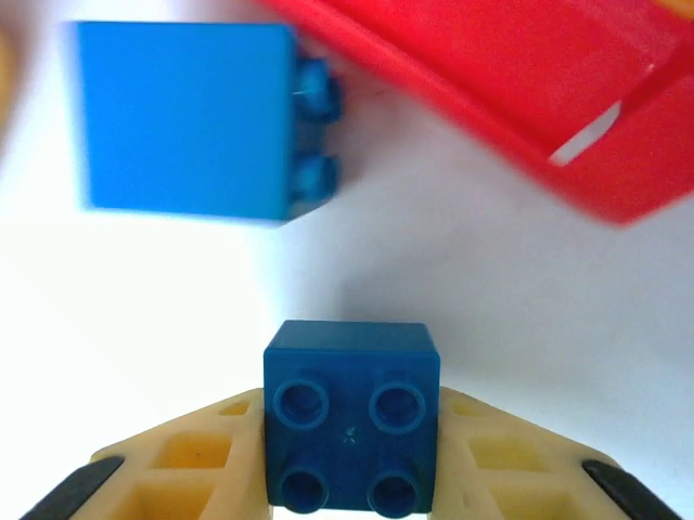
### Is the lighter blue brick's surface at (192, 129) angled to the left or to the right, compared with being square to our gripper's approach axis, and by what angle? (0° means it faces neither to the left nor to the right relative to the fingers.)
left by 6°

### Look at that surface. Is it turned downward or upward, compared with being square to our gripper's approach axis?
up

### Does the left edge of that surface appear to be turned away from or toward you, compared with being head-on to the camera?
away

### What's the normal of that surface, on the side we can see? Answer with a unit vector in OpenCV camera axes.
[-0.10, 0.22, -0.97]

